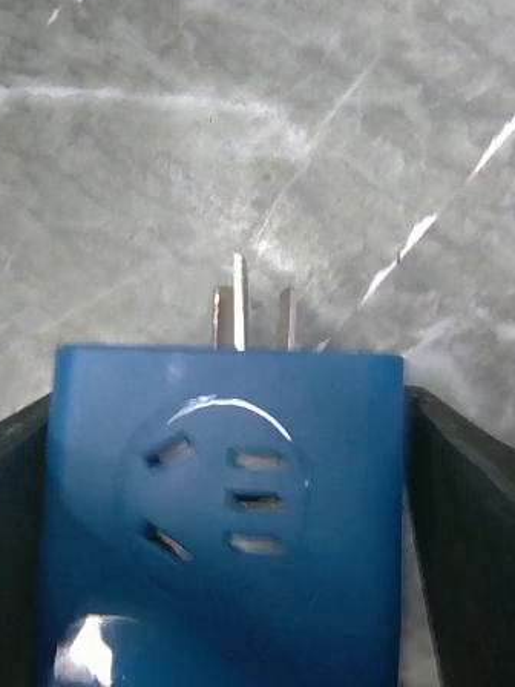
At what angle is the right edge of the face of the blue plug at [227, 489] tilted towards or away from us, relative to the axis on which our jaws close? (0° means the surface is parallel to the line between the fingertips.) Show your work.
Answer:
Normal (right, down, forward): (-0.11, -0.12, -0.99)
Line between the fingertips: (1.00, 0.00, -0.02)
Result: 5° towards us.
